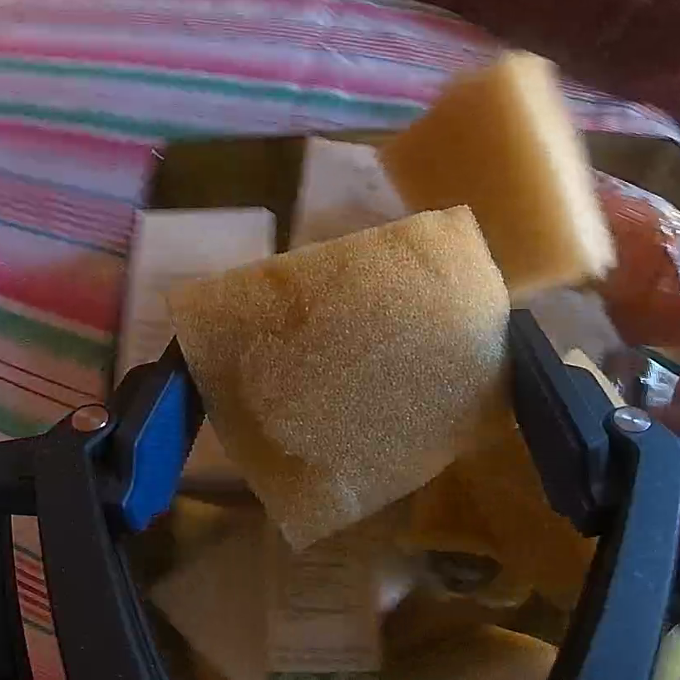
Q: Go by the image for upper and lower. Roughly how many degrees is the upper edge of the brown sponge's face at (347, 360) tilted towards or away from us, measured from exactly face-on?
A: 0°
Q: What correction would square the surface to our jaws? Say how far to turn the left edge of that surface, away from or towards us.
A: turn it away from us by 6°
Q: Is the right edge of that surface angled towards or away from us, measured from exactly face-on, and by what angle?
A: away from us by 6°
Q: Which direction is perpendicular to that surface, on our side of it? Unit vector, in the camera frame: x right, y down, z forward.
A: [0.08, -0.05, -1.00]
